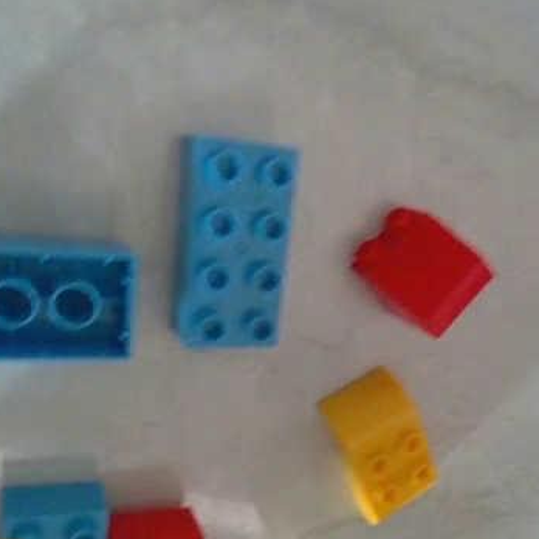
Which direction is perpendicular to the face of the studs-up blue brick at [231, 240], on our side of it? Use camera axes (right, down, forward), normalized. (0.38, 0.21, -0.90)
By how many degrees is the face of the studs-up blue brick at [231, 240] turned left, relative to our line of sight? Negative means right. -19
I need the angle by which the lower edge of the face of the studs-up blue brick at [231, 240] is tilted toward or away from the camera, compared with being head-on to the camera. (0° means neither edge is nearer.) Away from the camera by 10 deg.
